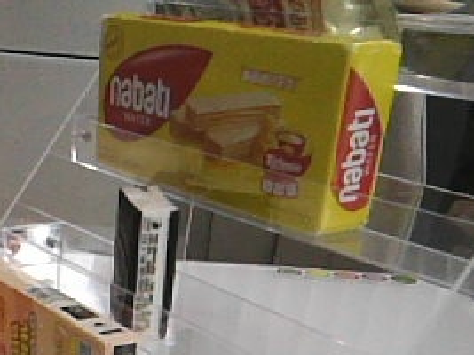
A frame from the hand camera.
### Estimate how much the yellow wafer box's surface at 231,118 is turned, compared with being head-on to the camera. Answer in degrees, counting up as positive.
-4

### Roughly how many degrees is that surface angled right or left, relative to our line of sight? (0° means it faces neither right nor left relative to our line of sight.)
Left by 46°.

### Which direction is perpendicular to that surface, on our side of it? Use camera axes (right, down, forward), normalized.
x=-0.71, y=0.08, z=-0.70

